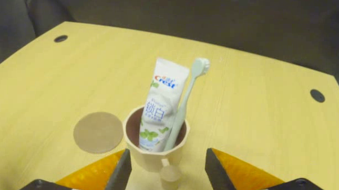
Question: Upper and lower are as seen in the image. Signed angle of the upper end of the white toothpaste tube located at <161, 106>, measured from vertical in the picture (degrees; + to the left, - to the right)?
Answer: -15

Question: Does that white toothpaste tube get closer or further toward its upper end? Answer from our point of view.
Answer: closer

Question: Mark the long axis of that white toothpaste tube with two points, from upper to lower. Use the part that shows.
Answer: <173, 61> and <150, 151>

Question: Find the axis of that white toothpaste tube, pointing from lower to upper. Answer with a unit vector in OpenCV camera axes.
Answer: (0.22, -0.93, -0.30)

